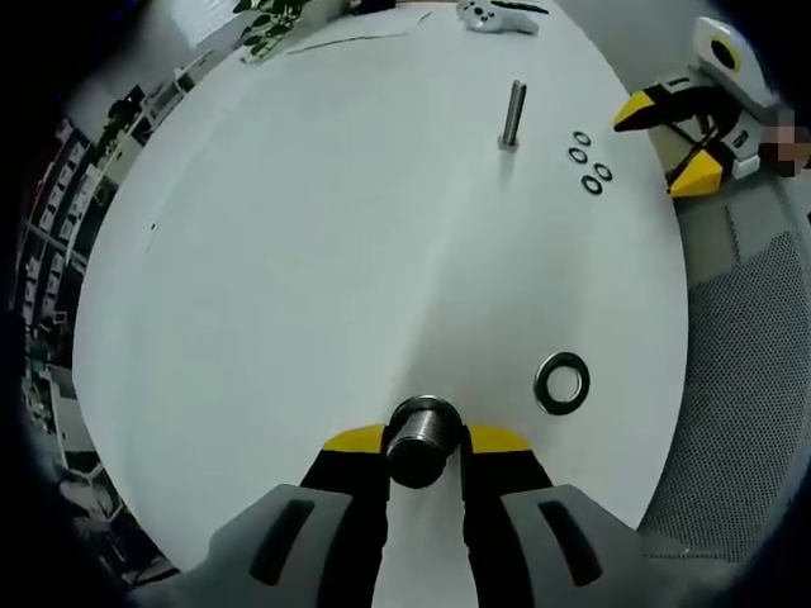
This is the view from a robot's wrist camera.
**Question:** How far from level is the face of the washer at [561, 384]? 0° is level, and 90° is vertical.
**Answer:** 0 deg

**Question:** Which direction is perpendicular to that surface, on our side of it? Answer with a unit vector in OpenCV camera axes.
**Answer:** [-0.15, -0.24, -0.96]

